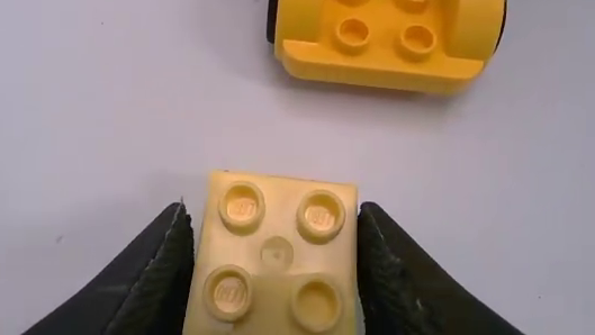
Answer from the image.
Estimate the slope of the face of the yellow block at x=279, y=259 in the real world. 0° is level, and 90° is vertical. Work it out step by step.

Normal (right, down, forward): [0.07, -0.34, -0.94]
Up: [0.06, -0.30, -0.95]
Result: 2°

